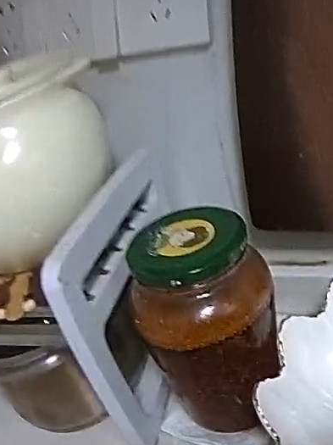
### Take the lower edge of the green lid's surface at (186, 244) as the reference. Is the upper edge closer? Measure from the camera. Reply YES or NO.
NO

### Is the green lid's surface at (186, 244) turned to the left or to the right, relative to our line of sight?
Left.

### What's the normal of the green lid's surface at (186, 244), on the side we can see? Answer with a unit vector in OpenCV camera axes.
x=-0.23, y=-0.86, z=-0.46

